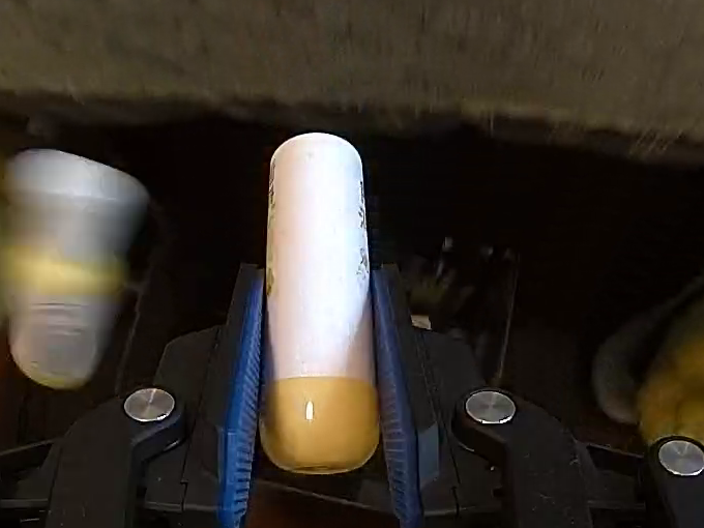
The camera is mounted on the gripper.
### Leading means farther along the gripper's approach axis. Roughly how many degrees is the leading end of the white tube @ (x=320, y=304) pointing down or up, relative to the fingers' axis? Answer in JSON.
{"direction": "up", "degrees": 36}

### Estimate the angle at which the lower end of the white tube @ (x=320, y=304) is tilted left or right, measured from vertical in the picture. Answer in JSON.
{"direction": "right", "degrees": 2}

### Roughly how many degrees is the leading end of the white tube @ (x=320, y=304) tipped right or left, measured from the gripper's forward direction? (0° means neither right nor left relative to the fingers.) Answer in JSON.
{"direction": "left", "degrees": 2}

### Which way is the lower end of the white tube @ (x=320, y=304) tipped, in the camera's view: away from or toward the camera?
Toward.

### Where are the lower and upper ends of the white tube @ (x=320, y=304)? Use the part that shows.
(x=326, y=474) and (x=315, y=132)

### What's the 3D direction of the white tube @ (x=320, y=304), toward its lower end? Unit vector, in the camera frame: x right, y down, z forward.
[0.06, 0.89, -0.45]

